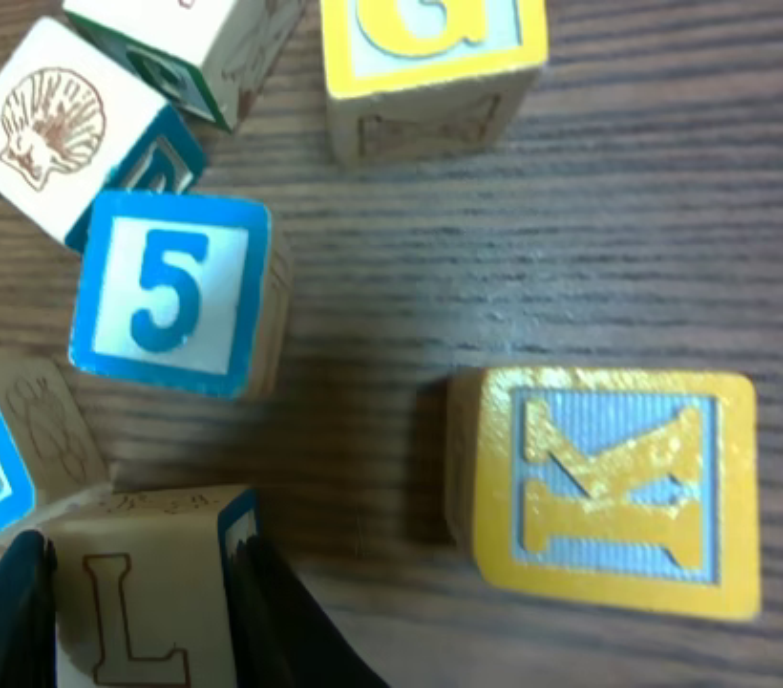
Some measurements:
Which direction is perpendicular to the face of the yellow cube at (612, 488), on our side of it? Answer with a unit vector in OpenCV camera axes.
(0.04, -0.07, -1.00)
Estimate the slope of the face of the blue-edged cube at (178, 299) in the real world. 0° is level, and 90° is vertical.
3 deg
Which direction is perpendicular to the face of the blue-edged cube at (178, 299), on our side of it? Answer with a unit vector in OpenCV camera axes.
(0.11, -0.07, -0.99)
